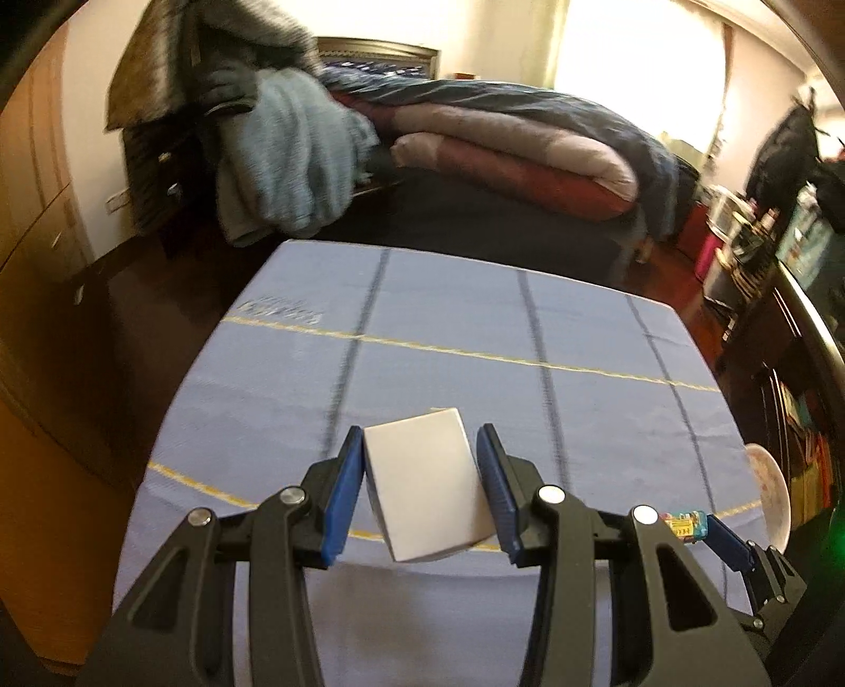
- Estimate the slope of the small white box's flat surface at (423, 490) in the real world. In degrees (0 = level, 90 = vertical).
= 5°
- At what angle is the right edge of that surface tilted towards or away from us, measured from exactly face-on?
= 4° away from us
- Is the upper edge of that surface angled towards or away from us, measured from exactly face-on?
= away from us
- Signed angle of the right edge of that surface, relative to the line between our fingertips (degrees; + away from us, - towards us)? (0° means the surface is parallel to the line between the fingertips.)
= 3
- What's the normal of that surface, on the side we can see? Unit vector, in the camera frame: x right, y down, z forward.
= [0.07, -0.64, -0.77]
